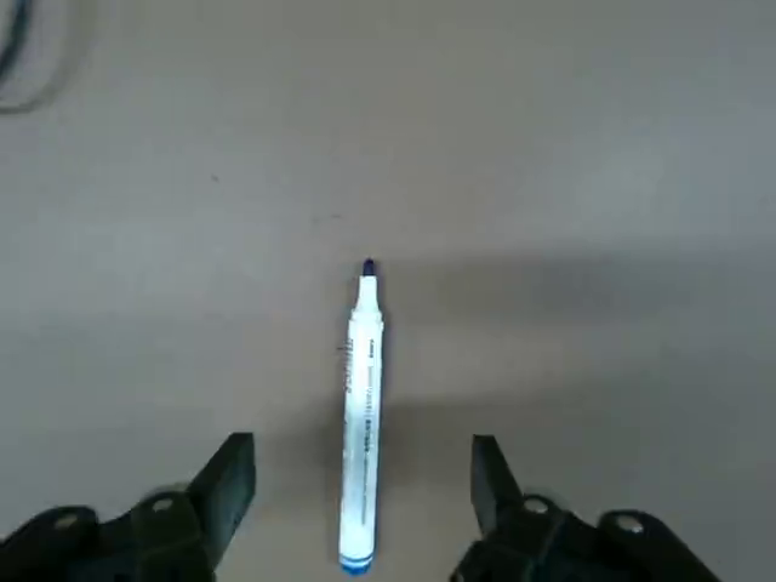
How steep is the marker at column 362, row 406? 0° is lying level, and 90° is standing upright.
3 degrees.
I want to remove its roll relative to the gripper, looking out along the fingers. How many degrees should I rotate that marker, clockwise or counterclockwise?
Turn it 3 degrees counterclockwise.
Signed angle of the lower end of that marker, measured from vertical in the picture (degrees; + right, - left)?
-2
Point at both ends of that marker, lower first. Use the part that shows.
column 355, row 574 and column 368, row 259
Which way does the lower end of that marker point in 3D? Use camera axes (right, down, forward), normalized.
x=-0.04, y=1.00, z=0.00
